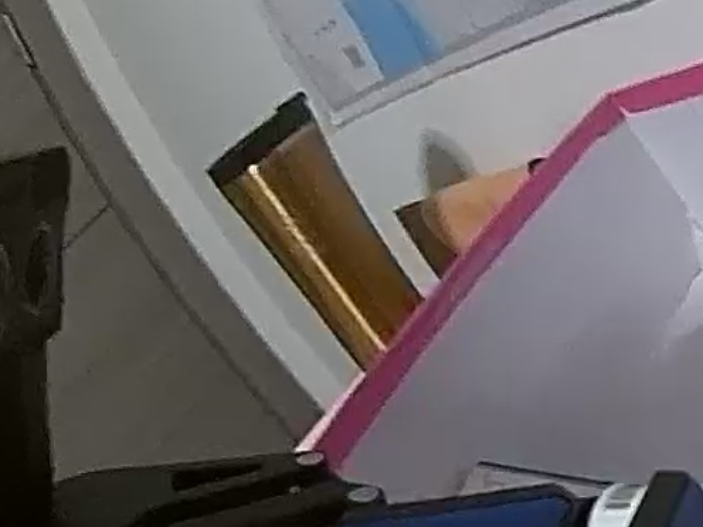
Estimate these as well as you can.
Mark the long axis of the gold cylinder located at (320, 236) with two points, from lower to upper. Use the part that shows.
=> (396, 343) and (251, 126)
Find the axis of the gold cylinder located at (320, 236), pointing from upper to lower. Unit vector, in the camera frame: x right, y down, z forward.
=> x=0.57, y=0.77, z=0.30
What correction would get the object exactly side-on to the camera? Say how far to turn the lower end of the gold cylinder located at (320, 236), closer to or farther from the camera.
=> Turn it 15 deg closer to the camera
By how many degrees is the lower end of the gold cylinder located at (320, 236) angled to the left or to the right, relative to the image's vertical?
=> 34 deg right
